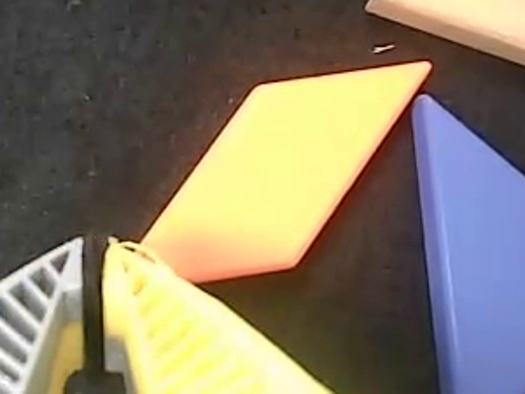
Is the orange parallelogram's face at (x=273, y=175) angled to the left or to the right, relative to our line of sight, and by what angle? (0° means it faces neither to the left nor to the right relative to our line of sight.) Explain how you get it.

Normal (right, down, forward): [0.13, -0.16, -0.98]
Result: 9 deg right.

